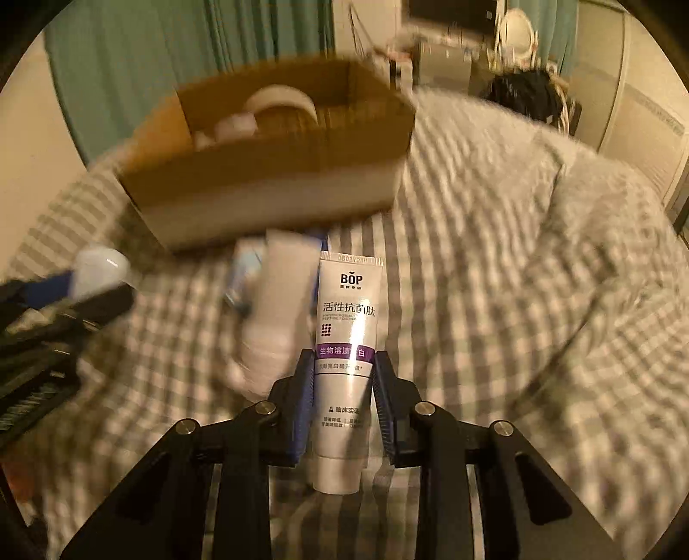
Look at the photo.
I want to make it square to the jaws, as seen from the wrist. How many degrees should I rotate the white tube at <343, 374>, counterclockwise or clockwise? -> turn it 4° counterclockwise
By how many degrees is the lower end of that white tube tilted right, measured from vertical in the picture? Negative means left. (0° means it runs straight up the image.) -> -4
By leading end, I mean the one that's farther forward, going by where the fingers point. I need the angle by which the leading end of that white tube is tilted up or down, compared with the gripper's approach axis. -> 63° up
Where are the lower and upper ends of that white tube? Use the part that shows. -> <334, 494> and <352, 253>
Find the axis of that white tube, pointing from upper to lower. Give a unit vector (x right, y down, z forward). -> x=-0.07, y=0.97, z=-0.24
